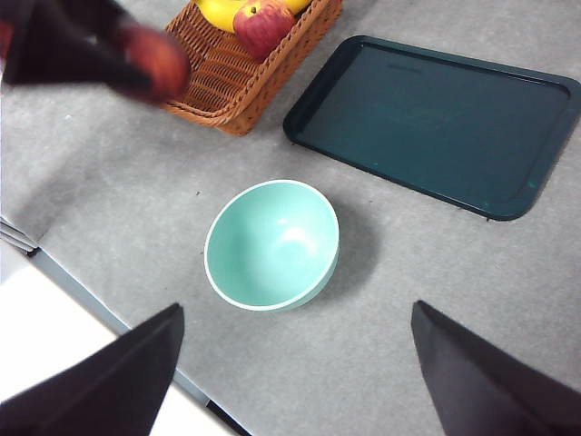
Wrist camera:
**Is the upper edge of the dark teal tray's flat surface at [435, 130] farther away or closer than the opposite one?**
Farther away.

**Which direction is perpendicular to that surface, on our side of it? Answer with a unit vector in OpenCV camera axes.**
(-0.32, -0.46, -0.83)

